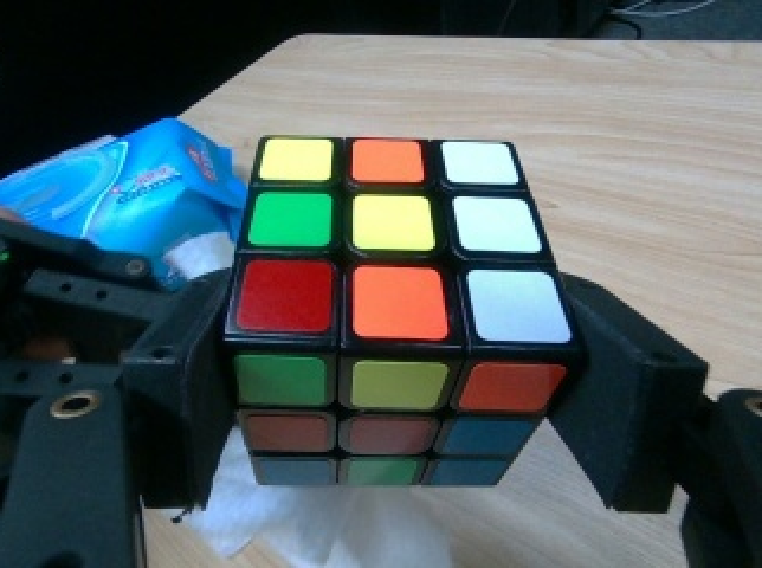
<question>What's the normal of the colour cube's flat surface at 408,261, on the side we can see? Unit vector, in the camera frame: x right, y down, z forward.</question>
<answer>[0.09, -0.61, -0.79]</answer>
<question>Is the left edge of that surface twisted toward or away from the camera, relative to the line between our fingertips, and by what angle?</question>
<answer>1° toward</answer>
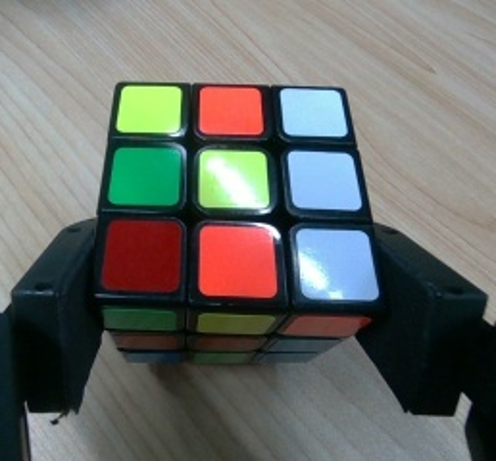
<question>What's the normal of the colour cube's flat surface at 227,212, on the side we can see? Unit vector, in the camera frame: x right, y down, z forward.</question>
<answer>[0.16, -0.42, -0.89]</answer>
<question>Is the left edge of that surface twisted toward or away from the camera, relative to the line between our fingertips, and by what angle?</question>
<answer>1° toward</answer>
